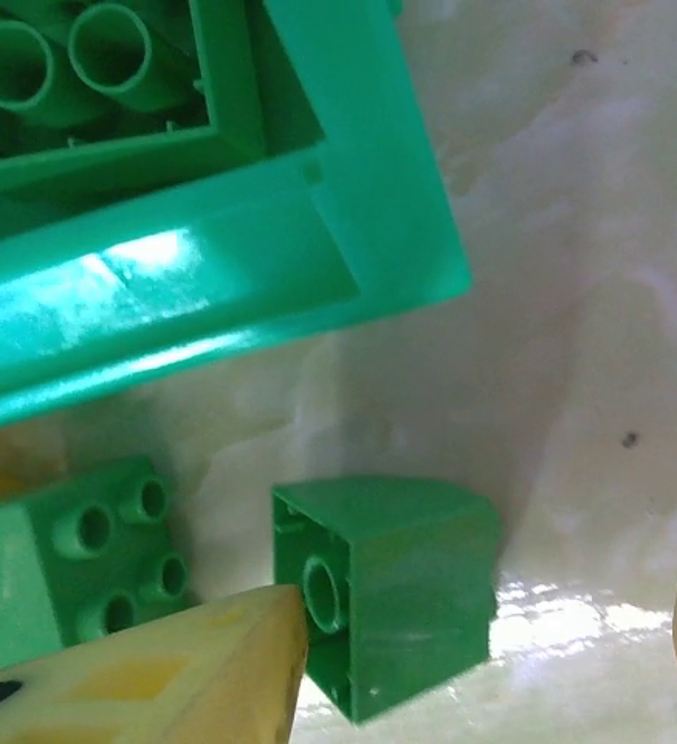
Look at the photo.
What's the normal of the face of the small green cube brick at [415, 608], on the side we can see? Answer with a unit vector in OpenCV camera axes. [0.43, 0.03, -0.90]
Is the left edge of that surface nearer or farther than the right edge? nearer
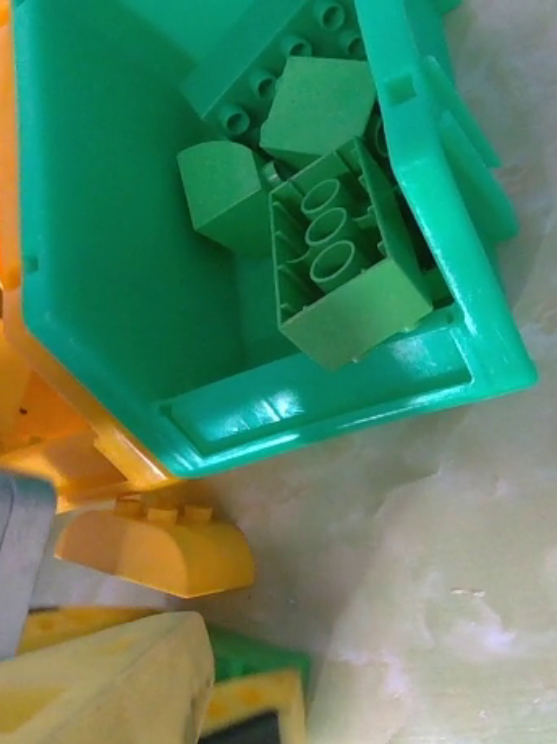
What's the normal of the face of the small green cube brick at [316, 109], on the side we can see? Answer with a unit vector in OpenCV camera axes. [-0.60, -0.19, -0.77]
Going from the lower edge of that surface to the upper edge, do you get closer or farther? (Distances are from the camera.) farther
